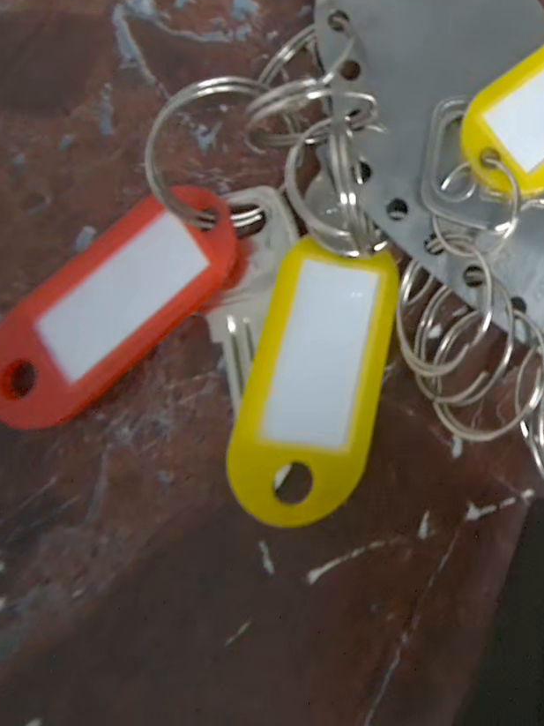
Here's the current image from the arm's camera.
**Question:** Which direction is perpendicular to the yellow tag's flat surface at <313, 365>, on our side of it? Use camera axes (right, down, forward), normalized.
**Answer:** [-0.25, -0.04, -0.97]

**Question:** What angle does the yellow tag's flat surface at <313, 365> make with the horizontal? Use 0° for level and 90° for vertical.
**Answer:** 7°

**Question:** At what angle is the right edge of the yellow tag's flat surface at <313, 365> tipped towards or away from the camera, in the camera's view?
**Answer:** towards by 11°

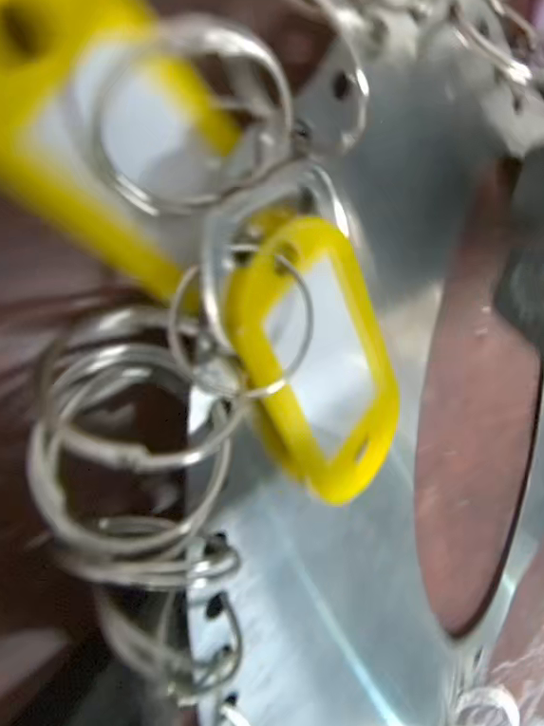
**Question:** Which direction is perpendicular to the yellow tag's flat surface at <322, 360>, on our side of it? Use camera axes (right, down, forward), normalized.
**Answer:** [0.62, 0.30, -0.73]

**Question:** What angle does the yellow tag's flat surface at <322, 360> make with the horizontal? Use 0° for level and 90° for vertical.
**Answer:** 4°

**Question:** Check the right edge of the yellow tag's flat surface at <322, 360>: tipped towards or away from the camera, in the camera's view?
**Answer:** away

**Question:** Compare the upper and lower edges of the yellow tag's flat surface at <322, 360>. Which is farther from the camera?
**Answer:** lower

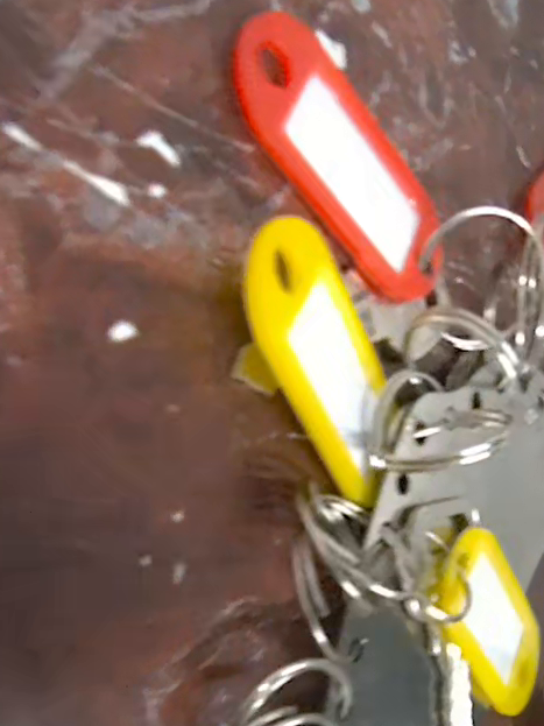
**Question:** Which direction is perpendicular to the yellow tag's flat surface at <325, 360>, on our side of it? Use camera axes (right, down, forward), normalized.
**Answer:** [0.74, -0.11, -0.66]

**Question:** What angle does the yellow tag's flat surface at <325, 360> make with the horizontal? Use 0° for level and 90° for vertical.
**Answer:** 8°

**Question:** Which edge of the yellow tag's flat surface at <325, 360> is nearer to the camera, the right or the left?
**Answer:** left

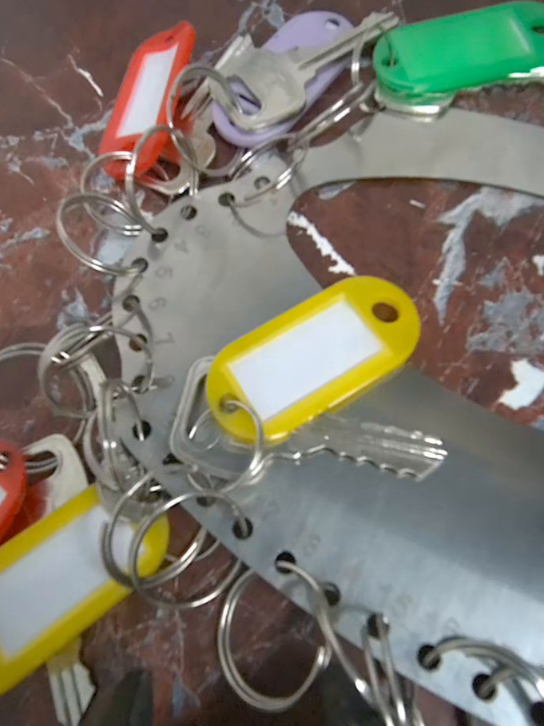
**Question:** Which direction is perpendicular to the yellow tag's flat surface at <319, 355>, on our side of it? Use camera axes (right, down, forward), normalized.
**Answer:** [0.03, -0.47, -0.88]

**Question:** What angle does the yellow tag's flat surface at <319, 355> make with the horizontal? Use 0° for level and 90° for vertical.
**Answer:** 8°

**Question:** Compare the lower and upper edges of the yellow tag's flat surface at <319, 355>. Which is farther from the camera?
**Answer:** upper

